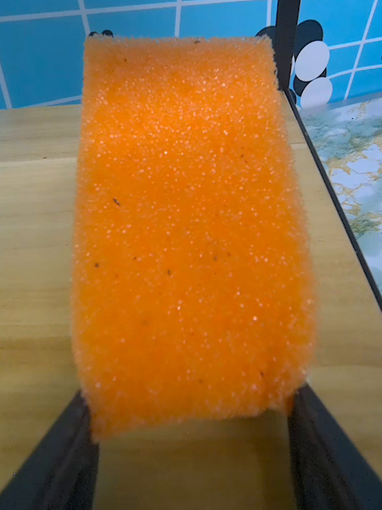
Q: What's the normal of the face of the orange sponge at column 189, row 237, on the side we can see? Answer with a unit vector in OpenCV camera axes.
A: [0.09, -0.28, -0.96]
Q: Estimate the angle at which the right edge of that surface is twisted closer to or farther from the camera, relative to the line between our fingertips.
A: 5 degrees farther from the camera
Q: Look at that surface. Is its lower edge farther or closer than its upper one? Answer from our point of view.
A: closer
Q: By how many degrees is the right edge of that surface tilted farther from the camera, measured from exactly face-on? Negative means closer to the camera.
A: 5
